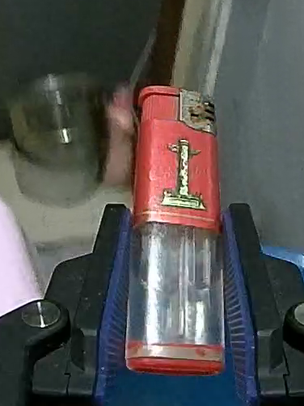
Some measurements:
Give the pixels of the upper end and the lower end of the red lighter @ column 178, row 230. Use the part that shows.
column 177, row 85 and column 178, row 375
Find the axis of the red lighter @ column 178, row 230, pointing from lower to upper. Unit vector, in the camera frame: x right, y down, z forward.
(0.03, -0.89, 0.45)
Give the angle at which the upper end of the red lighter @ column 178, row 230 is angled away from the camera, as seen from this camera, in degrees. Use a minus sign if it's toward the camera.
26
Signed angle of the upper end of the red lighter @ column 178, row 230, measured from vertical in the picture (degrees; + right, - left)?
0
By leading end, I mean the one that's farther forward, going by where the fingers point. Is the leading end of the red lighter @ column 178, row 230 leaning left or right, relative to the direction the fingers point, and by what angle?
1° right
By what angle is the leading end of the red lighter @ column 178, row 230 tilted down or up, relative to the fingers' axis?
35° up
